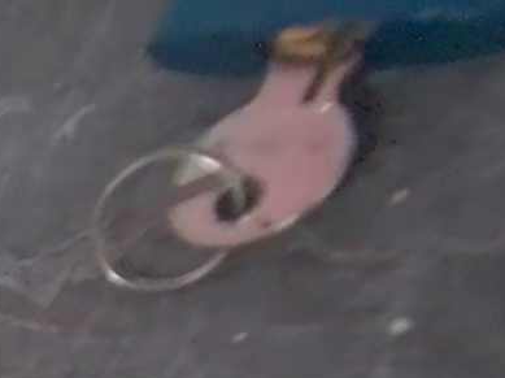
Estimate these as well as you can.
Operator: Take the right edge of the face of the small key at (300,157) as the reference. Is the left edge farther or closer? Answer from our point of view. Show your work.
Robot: Normal (right, down, forward): (-0.42, -0.33, -0.85)
Result: farther
